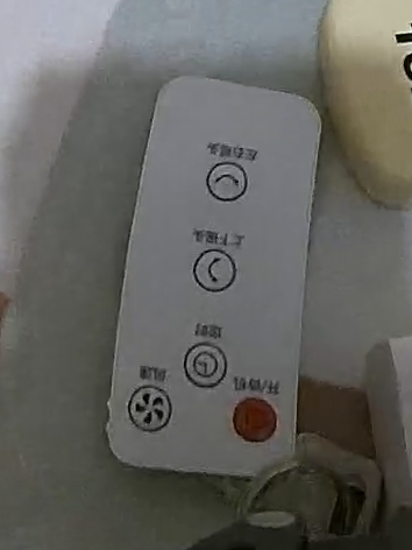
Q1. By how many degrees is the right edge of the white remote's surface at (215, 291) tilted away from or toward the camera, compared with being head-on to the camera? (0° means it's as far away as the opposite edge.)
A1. 2 deg away

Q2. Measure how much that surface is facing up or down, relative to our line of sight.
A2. 16 deg up

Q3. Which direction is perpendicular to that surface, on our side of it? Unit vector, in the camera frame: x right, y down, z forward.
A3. x=0.02, y=-0.29, z=-0.96

